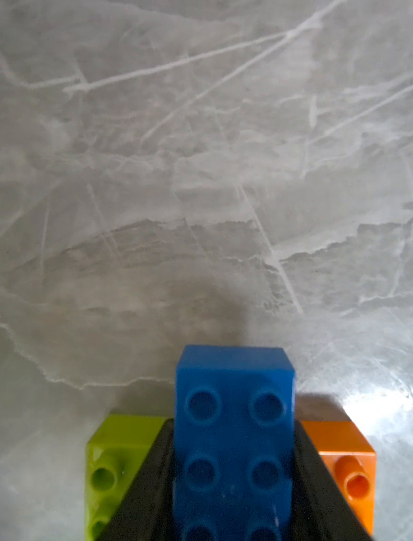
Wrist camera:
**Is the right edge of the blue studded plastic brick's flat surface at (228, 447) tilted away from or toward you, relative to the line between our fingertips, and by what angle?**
Away from me by 1°

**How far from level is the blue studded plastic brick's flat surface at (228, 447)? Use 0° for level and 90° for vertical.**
5°

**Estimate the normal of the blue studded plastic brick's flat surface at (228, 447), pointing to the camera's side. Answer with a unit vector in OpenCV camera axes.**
[-0.06, -0.04, -1.00]

